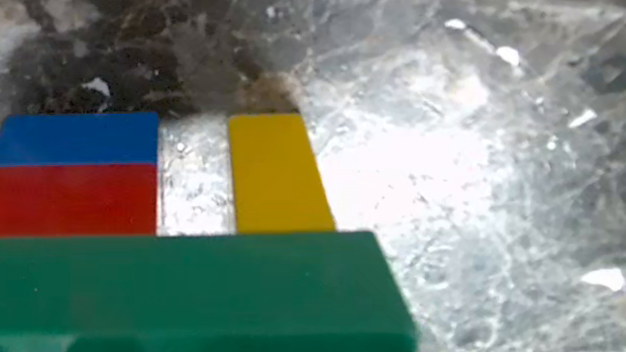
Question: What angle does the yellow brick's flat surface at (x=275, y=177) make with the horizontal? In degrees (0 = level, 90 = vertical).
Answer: 83°.

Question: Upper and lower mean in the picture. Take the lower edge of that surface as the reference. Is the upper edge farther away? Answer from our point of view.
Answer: Yes.

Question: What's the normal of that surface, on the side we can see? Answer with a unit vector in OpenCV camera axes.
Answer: [0.00, -0.80, -0.60]

